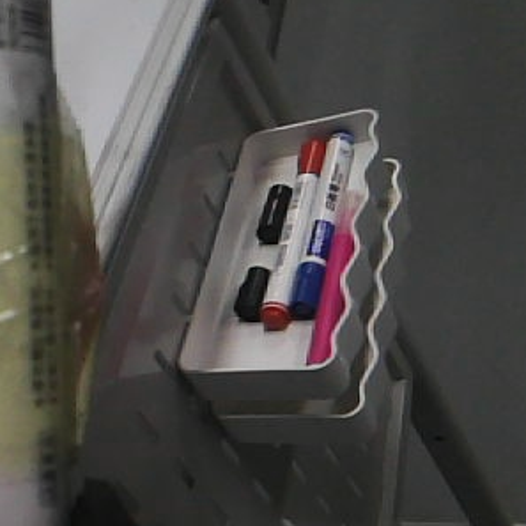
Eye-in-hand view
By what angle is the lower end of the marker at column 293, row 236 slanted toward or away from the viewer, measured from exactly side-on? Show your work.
Ends: lower column 270, row 330; upper column 316, row 138
Axis, upper to lower (right, down, forward): (-0.18, 0.72, -0.67)
Result: toward by 45°
